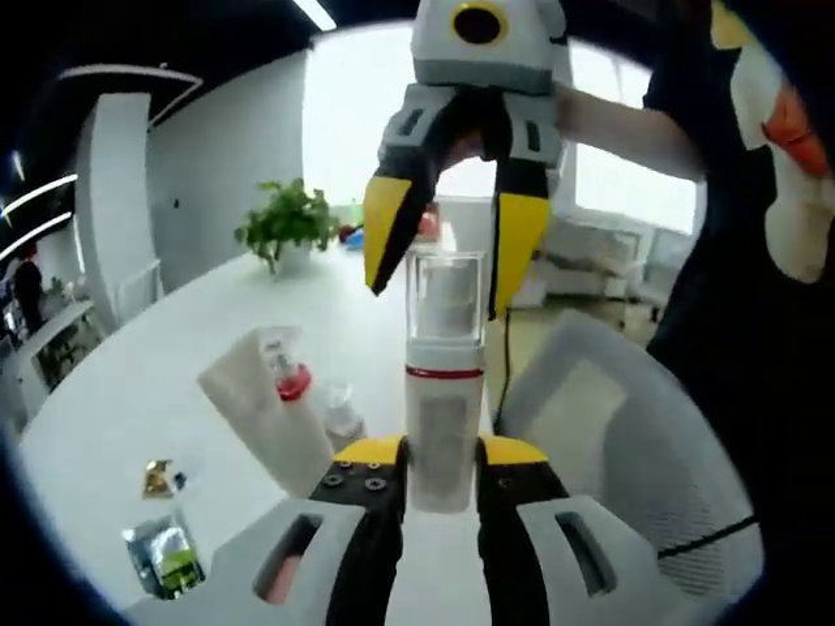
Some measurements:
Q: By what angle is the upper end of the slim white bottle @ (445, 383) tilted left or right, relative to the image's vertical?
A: right by 3 degrees
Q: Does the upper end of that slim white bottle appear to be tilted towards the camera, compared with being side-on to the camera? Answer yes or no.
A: yes
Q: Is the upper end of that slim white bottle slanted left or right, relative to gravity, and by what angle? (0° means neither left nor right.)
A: 0 degrees
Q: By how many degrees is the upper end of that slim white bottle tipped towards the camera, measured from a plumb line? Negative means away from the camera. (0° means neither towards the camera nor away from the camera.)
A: -18
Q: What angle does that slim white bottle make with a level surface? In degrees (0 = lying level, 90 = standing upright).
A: 72 degrees
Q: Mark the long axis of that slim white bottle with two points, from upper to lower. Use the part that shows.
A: (450, 253) and (436, 512)
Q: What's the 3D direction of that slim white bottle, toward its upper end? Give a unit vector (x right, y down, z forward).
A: (0.02, -0.99, -0.14)
